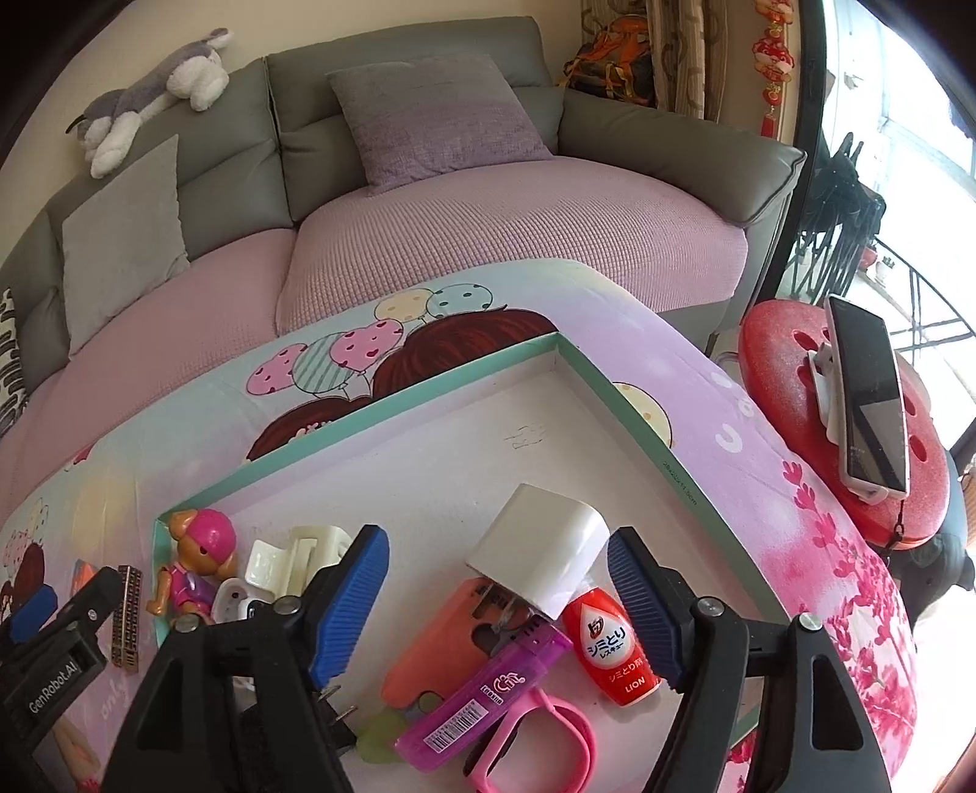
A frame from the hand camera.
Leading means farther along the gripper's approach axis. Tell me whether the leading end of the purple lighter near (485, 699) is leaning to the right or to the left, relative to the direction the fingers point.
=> Right.
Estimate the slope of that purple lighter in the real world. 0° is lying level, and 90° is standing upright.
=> 0°.
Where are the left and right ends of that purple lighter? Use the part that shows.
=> (408, 763) and (557, 627)
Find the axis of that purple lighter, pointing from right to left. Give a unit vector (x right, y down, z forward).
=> x=-0.70, y=0.57, z=-0.43
